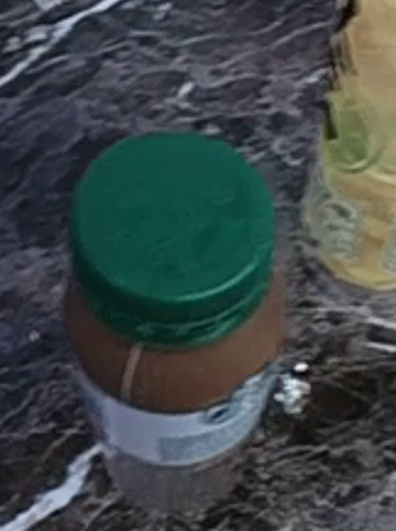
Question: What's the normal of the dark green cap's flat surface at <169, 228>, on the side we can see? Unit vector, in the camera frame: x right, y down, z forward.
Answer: x=0.02, y=-0.43, z=-0.90

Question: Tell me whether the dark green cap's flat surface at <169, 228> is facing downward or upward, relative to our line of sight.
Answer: upward

